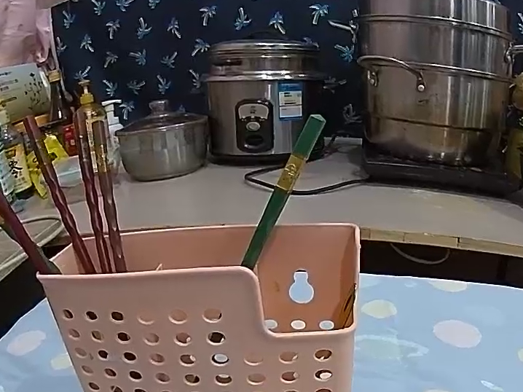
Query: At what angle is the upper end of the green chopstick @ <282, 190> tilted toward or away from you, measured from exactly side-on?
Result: toward by 16°
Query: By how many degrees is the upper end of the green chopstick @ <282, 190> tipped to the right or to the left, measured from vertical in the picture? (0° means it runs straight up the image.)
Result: right by 26°
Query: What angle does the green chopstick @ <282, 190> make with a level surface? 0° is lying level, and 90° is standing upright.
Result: 63°
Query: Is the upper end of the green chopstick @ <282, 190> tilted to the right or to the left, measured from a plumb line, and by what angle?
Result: right by 27°
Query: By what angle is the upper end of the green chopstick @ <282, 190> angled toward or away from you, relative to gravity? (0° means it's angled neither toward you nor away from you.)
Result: toward by 2°
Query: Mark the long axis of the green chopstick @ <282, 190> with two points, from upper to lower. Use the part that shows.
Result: <319, 115> and <246, 267>
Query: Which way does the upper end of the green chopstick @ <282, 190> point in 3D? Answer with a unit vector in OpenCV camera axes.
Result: x=0.38, y=-0.88, z=-0.30
